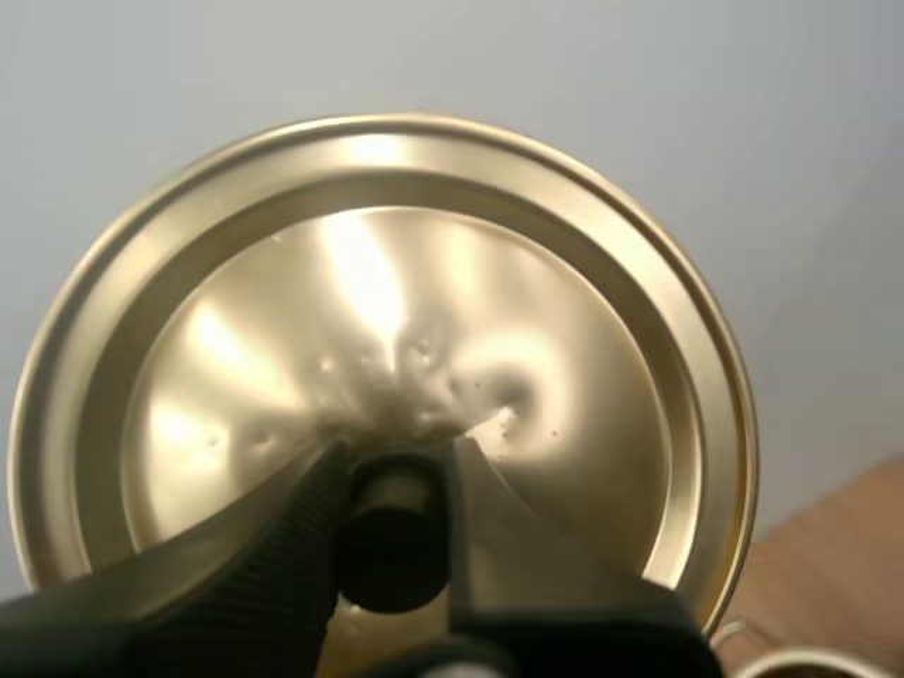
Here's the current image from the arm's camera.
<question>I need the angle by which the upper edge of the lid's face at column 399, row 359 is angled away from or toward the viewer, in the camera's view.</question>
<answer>Toward the viewer by 7°.</answer>
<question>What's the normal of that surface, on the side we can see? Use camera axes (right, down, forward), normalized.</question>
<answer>x=0.00, y=0.09, z=-1.00</answer>
